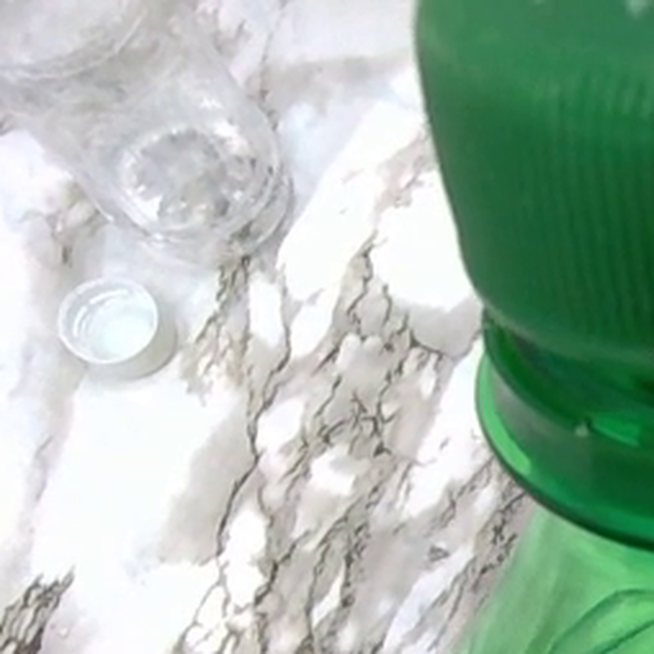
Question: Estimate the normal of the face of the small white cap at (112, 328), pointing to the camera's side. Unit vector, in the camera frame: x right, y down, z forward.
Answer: [-0.37, -0.48, -0.80]

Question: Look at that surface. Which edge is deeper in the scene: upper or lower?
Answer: The upper edge

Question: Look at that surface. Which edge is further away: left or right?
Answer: The left edge

